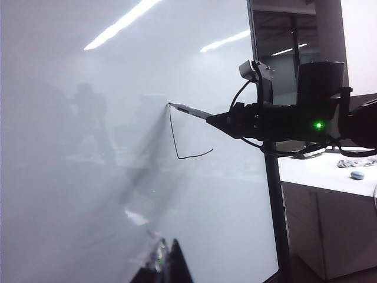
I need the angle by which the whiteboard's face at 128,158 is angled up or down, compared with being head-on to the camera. down by 5 deg
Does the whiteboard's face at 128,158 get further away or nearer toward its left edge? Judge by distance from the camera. nearer
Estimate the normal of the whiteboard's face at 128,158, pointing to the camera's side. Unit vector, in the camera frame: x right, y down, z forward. (0.62, 0.03, -0.78)
